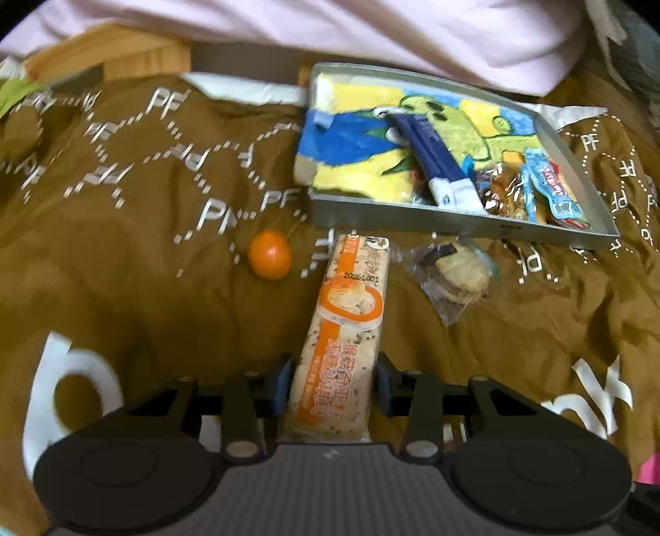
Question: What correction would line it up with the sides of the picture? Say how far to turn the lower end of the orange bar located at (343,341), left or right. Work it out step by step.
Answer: Ends: lower (316,448); upper (369,233)
Result: Turn it 14 degrees right.

